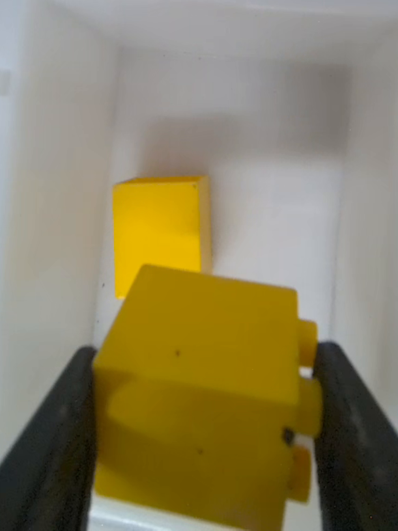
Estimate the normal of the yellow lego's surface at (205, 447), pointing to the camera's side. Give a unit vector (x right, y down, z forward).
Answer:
x=-0.17, y=0.41, z=-0.90
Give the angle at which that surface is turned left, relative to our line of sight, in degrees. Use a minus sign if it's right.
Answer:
12
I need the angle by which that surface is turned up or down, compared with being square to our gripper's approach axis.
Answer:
up by 19°
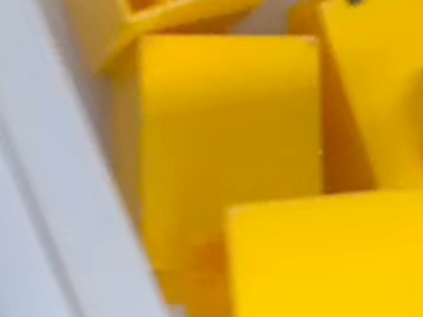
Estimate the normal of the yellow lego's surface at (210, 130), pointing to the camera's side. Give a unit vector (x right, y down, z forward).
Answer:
x=0.23, y=-0.21, z=-0.95
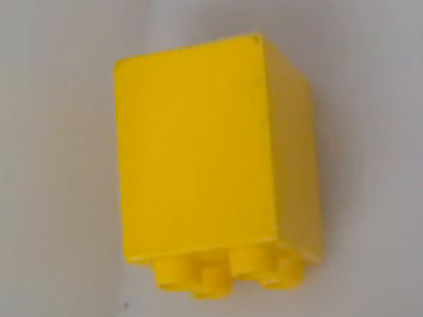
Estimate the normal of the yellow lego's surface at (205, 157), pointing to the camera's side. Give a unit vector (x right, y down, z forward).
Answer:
x=-0.38, y=-0.22, z=-0.90
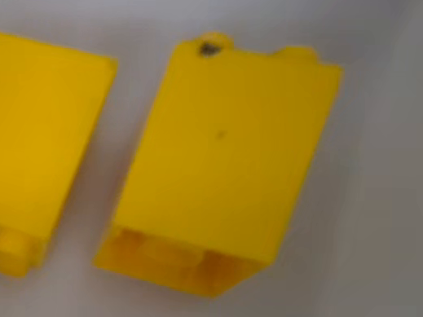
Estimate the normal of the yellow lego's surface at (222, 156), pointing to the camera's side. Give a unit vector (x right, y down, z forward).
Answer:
x=0.26, y=-0.37, z=-0.89
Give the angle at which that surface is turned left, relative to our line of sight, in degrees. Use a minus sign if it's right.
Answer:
-17
